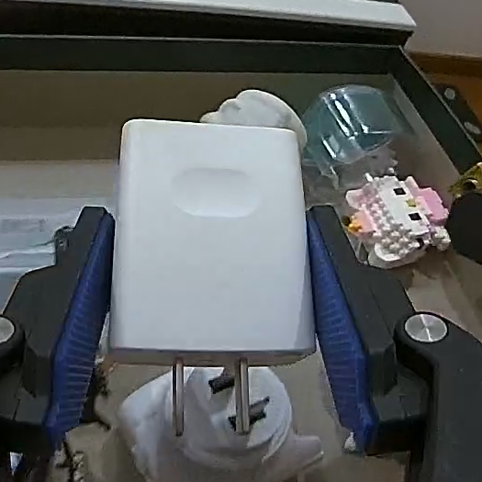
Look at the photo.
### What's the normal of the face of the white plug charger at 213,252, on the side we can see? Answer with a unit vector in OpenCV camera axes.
x=0.17, y=-0.28, z=-0.95

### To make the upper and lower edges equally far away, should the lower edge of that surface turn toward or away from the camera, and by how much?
turn it away from the camera by 15 degrees

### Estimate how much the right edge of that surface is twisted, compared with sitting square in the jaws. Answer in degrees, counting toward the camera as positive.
-5

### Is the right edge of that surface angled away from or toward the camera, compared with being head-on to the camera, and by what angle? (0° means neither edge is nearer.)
away from the camera by 7 degrees

